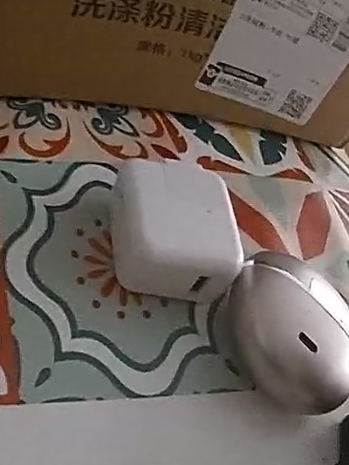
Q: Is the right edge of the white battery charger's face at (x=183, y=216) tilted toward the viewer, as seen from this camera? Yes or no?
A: no
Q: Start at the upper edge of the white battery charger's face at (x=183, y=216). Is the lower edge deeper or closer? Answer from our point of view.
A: closer
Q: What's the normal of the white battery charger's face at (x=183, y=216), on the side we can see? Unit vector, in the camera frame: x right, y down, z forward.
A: x=0.36, y=-0.54, z=-0.76
